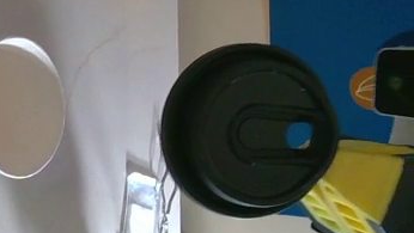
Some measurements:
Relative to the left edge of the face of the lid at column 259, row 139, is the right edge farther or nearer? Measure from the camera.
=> Farther
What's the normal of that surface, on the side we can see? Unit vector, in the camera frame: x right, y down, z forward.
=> [0.45, -0.03, -0.89]
